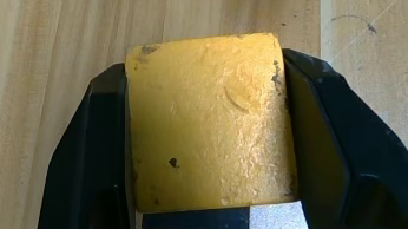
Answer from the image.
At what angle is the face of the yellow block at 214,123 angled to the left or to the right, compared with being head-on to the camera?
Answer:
right by 1 degree
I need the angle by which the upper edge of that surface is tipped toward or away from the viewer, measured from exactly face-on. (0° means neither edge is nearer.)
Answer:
away by 3 degrees
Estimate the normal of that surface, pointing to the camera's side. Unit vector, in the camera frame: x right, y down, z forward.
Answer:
(0.00, -0.07, -1.00)
